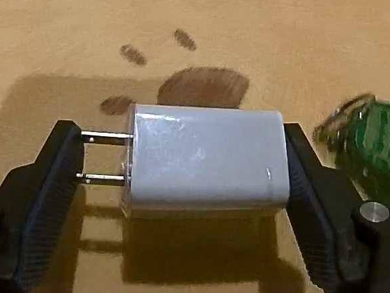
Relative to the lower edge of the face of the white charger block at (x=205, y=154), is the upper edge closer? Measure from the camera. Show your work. Normal (right, down, forward): [0.11, -0.36, -0.92]
Result: no
